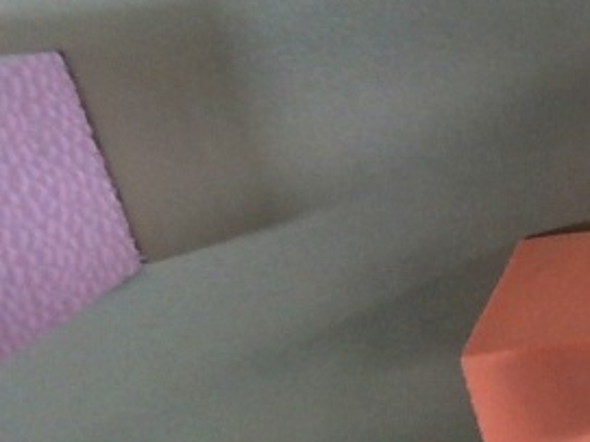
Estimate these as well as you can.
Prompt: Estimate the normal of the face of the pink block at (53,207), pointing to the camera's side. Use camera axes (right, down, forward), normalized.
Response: [0.85, -0.10, -0.52]

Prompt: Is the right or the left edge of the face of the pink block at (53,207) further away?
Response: right

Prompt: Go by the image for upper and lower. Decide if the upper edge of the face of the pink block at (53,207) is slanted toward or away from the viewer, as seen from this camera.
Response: away

